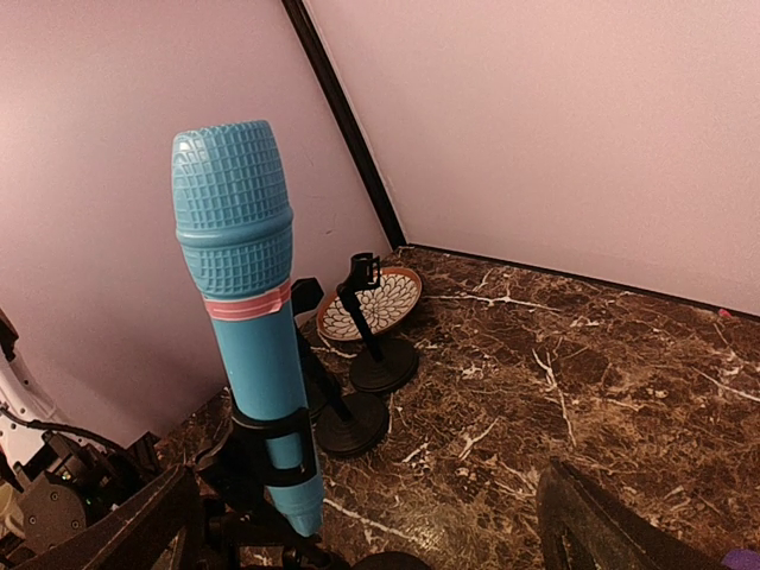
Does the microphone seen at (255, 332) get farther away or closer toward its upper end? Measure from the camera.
closer
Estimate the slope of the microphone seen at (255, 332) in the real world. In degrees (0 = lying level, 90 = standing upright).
70°
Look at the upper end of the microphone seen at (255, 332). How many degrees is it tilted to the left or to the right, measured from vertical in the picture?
12° left
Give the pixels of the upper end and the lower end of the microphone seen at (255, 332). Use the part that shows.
(221, 126) and (310, 535)
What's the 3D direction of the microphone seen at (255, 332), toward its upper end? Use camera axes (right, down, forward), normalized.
(-0.04, -0.90, -0.44)
